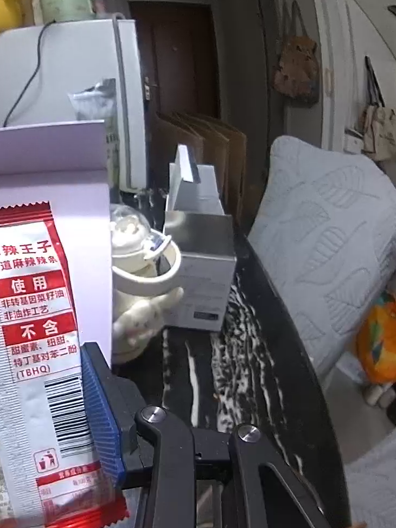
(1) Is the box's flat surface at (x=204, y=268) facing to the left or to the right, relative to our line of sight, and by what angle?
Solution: to the right by 3°
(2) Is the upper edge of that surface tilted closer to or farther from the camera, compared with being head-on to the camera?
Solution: closer to the camera
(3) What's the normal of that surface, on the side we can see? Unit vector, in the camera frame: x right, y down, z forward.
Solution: x=0.02, y=0.51, z=-0.86
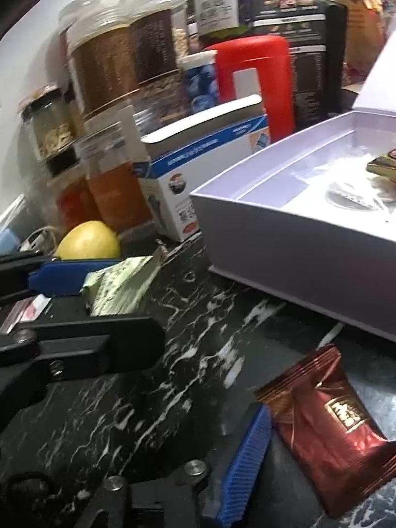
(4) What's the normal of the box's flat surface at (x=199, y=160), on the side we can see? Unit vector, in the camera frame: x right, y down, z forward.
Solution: x=0.56, y=0.29, z=-0.77
